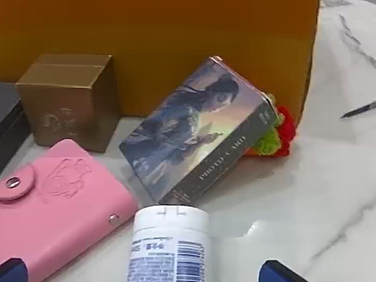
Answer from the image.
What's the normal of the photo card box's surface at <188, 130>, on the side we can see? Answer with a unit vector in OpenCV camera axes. [-0.46, -0.44, -0.77]
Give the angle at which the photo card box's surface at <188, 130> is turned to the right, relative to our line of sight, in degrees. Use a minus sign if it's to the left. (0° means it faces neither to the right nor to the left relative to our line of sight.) -31
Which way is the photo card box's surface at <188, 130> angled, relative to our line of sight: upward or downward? Upward.
